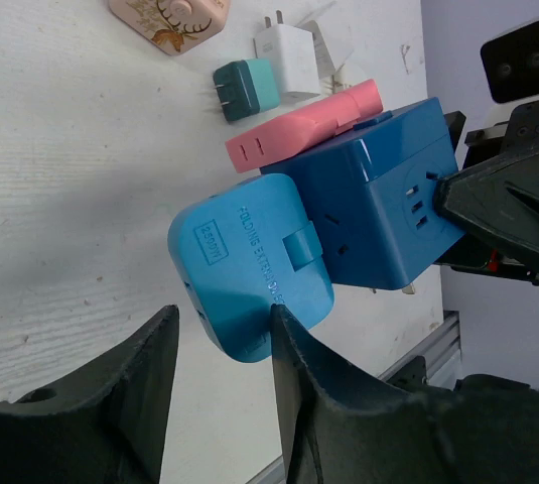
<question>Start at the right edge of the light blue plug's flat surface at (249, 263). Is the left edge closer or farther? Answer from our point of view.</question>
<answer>Closer</answer>
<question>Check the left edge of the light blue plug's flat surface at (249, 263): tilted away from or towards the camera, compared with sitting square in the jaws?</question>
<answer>Towards</answer>
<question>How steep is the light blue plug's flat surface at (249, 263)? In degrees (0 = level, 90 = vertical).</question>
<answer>20 degrees</answer>
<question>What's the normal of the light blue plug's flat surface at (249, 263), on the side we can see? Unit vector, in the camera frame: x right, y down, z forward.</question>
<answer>[0.50, 0.01, -0.86]</answer>
